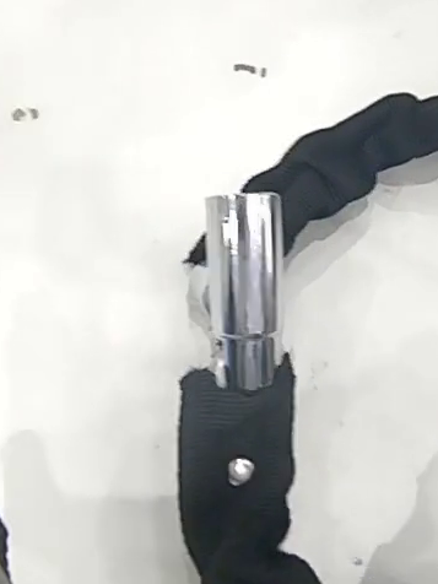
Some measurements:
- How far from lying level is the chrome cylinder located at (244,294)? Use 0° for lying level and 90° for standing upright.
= 36°.
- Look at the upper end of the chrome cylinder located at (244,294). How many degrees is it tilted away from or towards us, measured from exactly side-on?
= Towards us by 11°.
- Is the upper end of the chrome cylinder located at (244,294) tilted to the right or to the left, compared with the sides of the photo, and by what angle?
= To the left by 3°.
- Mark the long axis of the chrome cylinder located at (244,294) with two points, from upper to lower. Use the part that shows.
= (239,195) and (249,390)
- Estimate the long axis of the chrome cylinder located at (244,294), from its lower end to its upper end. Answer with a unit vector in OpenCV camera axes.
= (-0.06, -0.98, -0.18)
